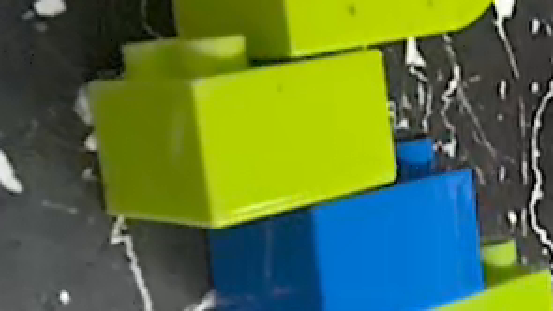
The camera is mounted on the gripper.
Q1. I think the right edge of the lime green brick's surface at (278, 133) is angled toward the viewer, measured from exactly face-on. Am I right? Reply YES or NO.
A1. NO

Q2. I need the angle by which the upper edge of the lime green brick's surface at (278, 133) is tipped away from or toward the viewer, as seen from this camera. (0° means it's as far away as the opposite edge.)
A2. away by 1 degree

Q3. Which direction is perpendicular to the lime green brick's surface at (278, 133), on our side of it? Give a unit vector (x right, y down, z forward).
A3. [0.53, 0.00, -0.85]

